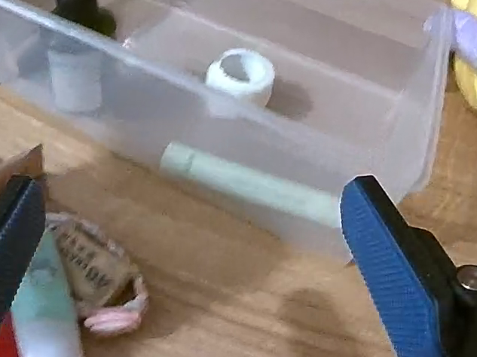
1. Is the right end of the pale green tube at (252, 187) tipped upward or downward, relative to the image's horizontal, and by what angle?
18 deg down
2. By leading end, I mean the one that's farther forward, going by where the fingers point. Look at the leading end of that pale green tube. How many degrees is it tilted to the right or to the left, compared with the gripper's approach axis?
59 deg left
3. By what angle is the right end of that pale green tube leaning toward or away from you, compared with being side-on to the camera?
17 deg toward
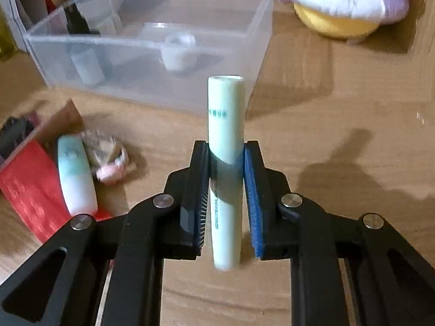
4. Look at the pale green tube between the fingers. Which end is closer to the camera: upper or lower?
upper
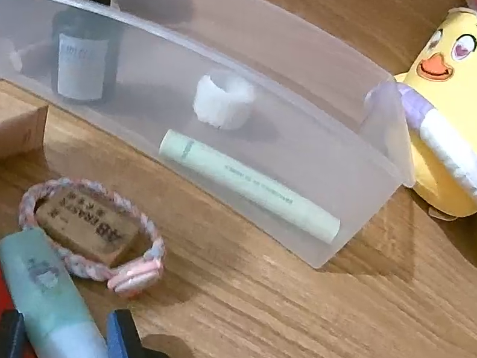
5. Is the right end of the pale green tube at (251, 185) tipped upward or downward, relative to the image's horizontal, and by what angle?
29 deg down
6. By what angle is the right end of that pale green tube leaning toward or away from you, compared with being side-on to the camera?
5 deg toward
